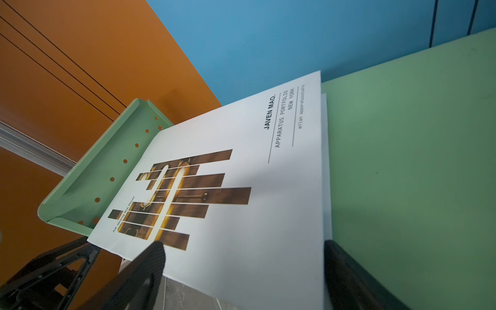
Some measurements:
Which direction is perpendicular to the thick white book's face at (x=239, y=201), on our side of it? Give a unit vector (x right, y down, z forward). (-0.47, -0.58, -0.66)
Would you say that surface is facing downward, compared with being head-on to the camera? No
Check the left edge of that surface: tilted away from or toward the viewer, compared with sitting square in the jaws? Away
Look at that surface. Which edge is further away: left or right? Left
